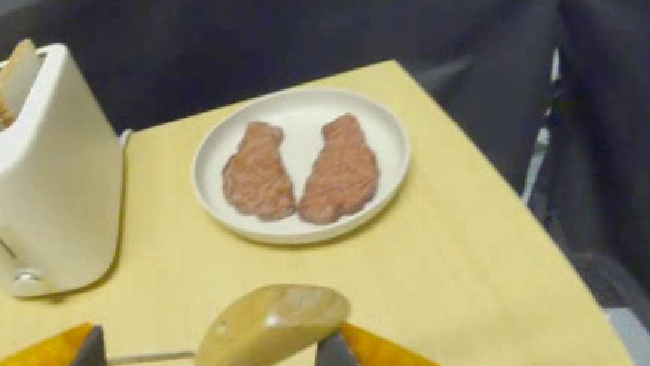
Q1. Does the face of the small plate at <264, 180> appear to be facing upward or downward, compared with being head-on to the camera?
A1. Up.

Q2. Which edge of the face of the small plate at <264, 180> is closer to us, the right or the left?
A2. Right.

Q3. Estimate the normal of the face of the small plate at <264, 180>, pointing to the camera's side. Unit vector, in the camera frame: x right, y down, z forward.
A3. (-0.22, -0.63, -0.75)

